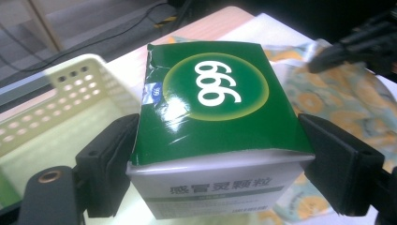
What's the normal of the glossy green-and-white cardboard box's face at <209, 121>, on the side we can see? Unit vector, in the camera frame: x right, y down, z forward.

(-0.02, -0.62, -0.78)

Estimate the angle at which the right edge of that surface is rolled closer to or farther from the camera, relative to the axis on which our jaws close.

1° closer to the camera.

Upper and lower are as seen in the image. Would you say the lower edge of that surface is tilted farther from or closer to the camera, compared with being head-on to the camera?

Closer to the camera.

